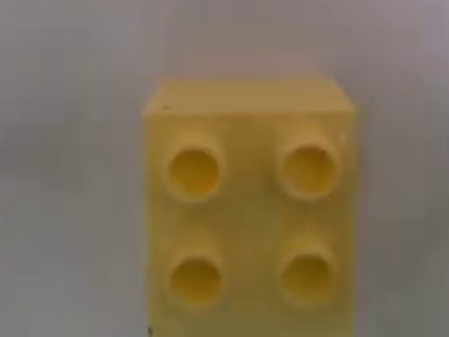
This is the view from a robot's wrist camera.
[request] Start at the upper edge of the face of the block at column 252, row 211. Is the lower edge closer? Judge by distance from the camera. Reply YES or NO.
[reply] NO
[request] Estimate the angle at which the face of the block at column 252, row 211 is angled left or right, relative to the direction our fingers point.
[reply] 1° right
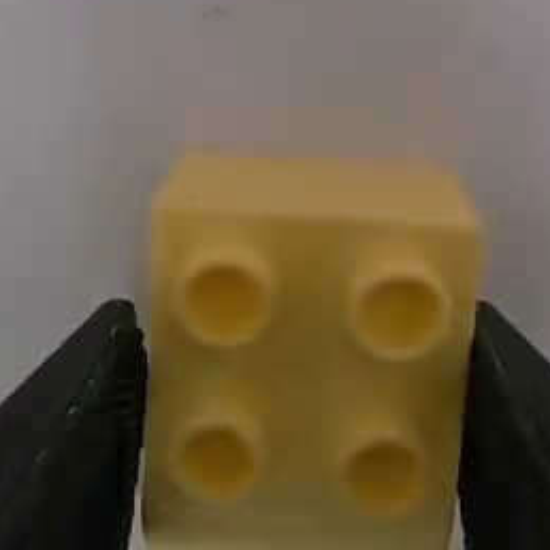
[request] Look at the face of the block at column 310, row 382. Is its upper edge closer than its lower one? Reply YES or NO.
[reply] YES
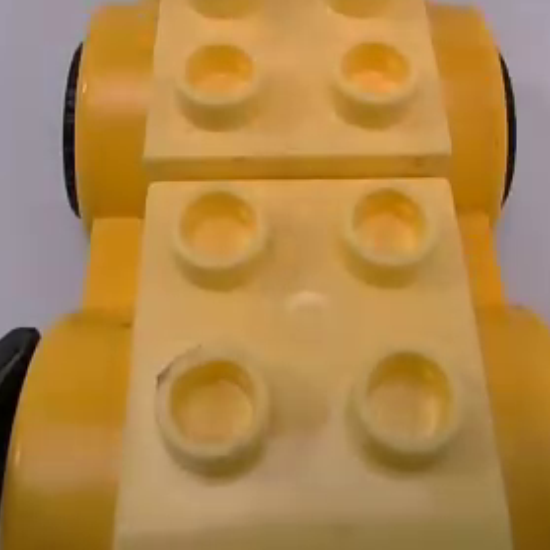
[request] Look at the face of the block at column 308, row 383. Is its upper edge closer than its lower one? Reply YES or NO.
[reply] NO
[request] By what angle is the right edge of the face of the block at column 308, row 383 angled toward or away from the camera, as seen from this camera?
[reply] 2° away from the camera
